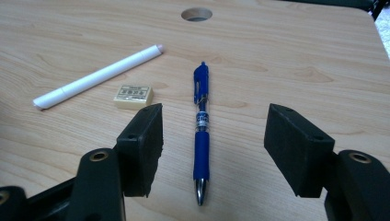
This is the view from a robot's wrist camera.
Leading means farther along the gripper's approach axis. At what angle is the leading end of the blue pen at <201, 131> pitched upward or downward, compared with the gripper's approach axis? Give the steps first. Ends: upper <201, 62>; lower <202, 204>
Axis, lower to upper (right, down, forward): x=0.02, y=-0.78, z=0.63
Fingers: x=-0.01, y=-0.31, z=0.95
Result: up by 33°
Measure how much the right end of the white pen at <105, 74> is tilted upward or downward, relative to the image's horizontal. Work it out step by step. Ends: right <163, 47>; left <36, 106>
Result: up by 25°
